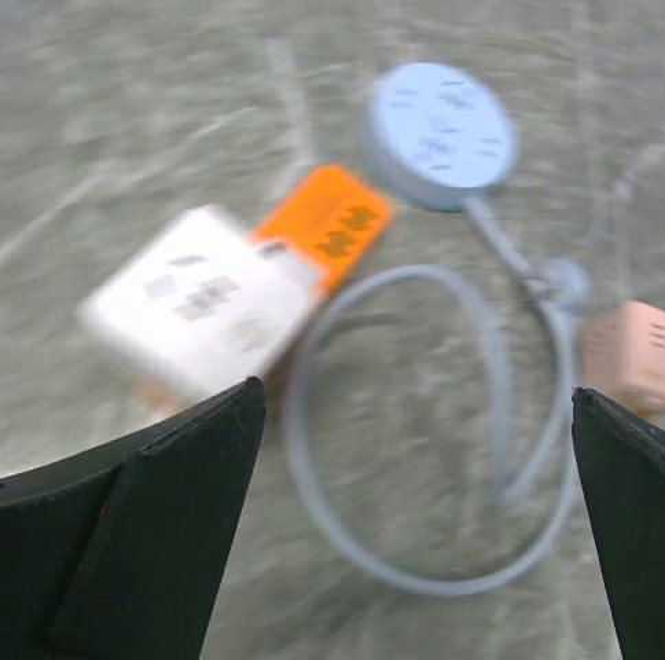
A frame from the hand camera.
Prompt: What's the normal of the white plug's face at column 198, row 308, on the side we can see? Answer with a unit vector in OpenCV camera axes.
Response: (0.24, -0.28, -0.93)

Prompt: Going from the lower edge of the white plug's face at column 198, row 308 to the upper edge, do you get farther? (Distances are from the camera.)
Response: yes

